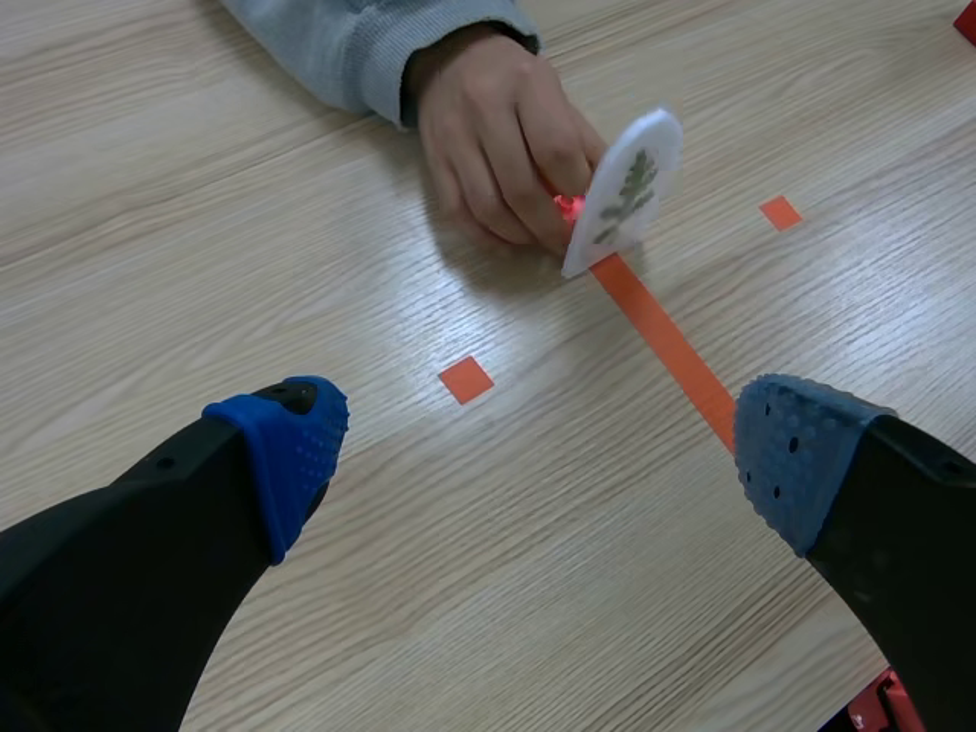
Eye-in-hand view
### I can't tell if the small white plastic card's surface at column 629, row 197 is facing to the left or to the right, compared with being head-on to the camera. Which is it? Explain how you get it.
Normal (right, down, forward): (0.54, 0.76, -0.35)
Result: Right.

